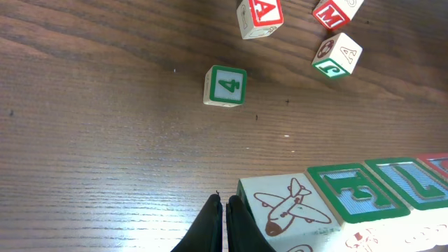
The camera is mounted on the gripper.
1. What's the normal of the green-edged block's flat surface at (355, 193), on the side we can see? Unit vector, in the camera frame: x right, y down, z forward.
[0.02, -0.82, -0.57]
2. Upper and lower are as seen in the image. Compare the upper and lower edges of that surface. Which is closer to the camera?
Lower.
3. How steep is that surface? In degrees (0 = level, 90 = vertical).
56 degrees.
